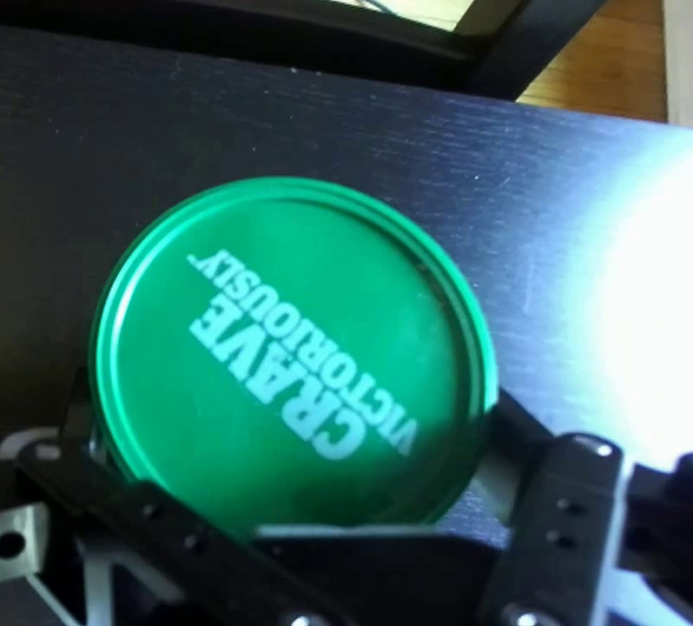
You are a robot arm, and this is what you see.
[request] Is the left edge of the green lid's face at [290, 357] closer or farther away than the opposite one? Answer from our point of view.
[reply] closer
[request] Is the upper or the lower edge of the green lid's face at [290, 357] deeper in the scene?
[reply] upper
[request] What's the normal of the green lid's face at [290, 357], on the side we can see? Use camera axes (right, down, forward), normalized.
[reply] (0.27, -0.27, -0.92)
